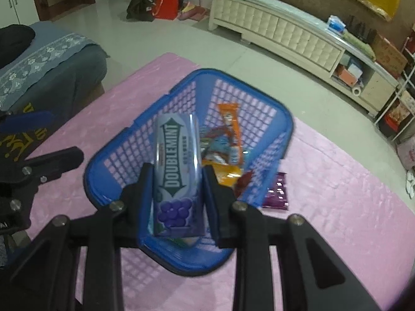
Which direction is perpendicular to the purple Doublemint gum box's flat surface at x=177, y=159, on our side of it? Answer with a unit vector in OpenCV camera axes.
(0.15, -0.32, -0.94)
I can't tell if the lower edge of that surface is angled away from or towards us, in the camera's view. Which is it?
towards
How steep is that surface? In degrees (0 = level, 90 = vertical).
10°
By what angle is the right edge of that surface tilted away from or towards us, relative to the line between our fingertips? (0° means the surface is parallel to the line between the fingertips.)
1° away
